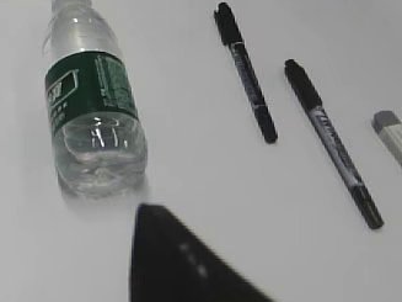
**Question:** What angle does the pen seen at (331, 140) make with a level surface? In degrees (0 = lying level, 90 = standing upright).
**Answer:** 1 deg

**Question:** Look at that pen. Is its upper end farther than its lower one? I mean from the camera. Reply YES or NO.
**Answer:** YES

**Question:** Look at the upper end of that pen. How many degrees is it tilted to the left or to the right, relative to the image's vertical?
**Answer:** 28 deg to the left

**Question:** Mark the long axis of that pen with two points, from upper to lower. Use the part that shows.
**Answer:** (288, 59) and (378, 228)

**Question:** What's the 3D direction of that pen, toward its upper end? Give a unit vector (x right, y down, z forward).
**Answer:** x=-0.27, y=-0.82, z=0.51

